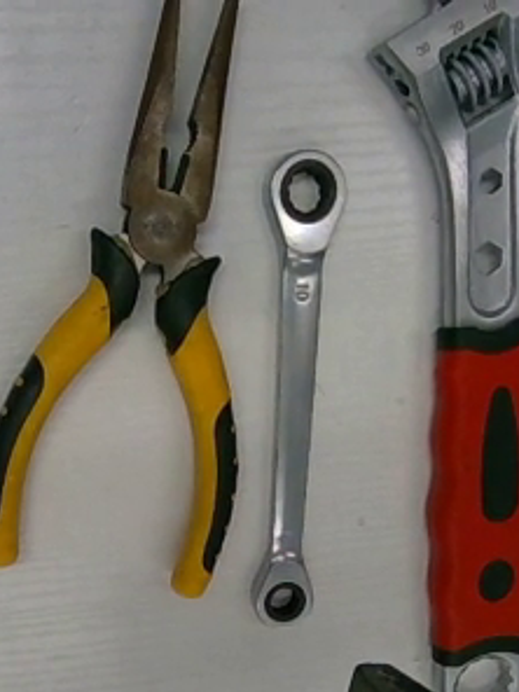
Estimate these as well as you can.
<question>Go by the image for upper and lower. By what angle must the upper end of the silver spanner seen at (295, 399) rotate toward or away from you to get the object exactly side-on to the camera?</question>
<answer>Turn it 10 degrees away from me.</answer>
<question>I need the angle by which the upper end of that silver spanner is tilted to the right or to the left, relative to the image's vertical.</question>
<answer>3 degrees right.</answer>
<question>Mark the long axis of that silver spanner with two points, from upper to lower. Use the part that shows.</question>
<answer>(310, 153) and (282, 626)</answer>
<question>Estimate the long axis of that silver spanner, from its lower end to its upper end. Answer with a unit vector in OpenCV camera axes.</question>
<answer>(0.03, -0.99, -0.10)</answer>
